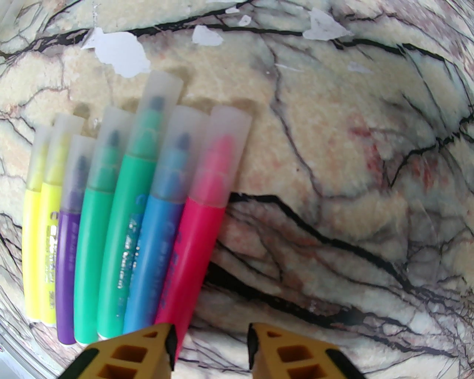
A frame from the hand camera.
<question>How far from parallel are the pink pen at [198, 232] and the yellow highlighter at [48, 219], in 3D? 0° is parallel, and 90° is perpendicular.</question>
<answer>3 deg</answer>
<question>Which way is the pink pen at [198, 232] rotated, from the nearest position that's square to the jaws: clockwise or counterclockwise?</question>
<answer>Clockwise</answer>
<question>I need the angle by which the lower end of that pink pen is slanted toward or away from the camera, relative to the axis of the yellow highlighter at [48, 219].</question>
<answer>Toward the camera by 3 deg</answer>
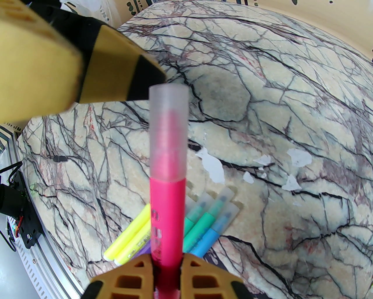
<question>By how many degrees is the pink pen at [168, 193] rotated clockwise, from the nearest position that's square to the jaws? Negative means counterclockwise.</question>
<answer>1</answer>
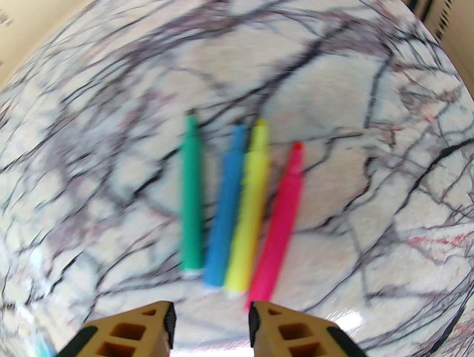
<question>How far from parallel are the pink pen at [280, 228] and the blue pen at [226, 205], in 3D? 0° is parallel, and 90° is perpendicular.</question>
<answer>5 deg</answer>
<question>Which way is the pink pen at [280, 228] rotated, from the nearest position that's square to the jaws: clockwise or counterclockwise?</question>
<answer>Clockwise</answer>
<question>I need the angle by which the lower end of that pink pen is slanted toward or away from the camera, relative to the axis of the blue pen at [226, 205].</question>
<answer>0 deg</answer>
